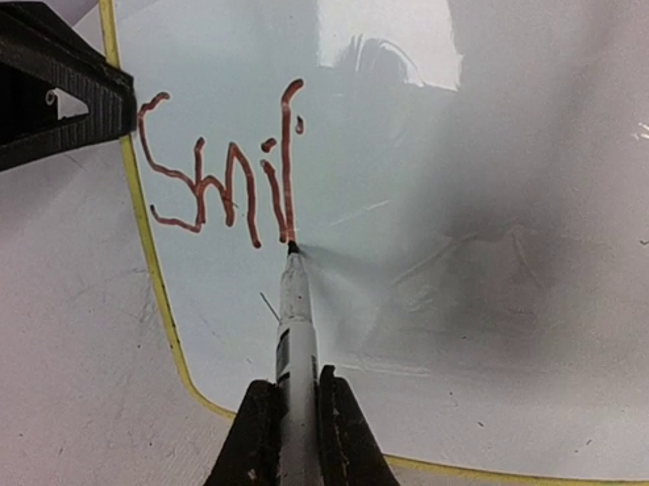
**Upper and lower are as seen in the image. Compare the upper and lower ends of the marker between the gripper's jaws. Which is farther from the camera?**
Upper.

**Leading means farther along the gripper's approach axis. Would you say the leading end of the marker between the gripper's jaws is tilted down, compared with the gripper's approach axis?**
Yes.

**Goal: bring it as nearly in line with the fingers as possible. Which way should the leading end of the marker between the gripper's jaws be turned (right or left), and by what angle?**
Turn it right by 1 deg.

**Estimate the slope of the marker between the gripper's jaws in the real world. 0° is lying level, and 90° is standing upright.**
36 deg.

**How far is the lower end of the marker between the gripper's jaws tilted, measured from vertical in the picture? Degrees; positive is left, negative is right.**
-2

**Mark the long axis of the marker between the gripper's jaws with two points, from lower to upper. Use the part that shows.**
<302, 485> and <292, 241>

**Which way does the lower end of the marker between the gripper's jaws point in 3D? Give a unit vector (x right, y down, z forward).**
[0.08, 0.43, -0.90]

